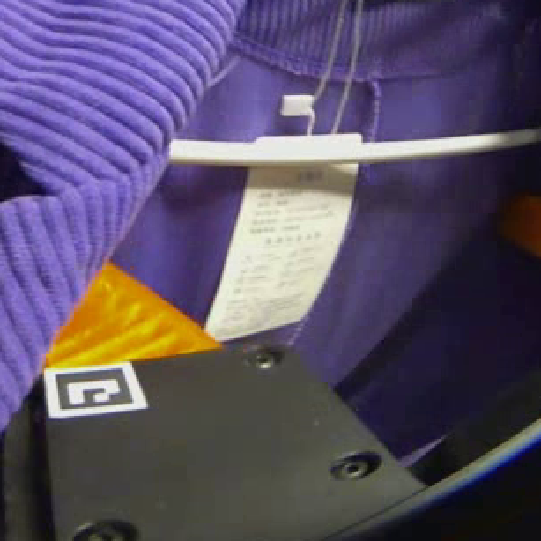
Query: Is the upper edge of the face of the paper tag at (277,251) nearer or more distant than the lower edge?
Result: Nearer
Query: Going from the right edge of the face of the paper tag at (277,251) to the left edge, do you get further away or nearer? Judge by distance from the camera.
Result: Nearer
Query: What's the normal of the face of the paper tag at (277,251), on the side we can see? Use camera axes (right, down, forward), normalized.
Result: (0.52, 0.41, -0.75)
